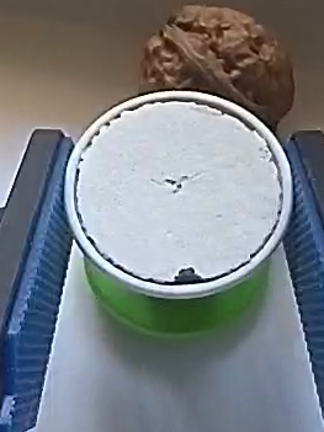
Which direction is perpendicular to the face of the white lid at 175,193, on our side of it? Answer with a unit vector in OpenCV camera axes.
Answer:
(-0.06, -0.36, -0.93)
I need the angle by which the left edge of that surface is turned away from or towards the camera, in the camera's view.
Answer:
3° away.
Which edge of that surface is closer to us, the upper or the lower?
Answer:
Lower.
